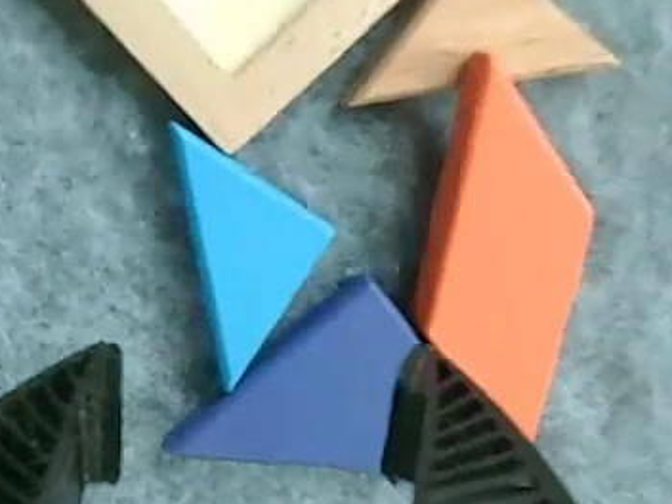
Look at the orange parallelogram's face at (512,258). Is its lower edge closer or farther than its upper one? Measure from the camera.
Farther
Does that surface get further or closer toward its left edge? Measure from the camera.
Closer
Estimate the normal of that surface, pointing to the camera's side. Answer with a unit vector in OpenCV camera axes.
x=0.29, y=0.27, z=-0.92
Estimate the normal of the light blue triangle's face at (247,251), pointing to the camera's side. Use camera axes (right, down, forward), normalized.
x=0.25, y=0.17, z=-0.95
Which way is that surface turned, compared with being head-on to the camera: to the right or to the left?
Right
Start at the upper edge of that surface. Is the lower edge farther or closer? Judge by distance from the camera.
Farther
